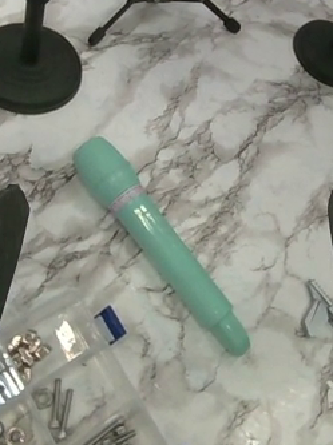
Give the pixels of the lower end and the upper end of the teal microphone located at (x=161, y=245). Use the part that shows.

(x=245, y=352) and (x=83, y=144)

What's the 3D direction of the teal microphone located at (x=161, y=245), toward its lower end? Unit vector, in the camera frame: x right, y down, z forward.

x=0.62, y=0.78, z=-0.06

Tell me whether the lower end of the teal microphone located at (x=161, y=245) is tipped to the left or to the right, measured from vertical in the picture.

to the right

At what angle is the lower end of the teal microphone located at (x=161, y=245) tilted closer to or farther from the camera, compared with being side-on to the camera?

closer to the camera by 2 degrees

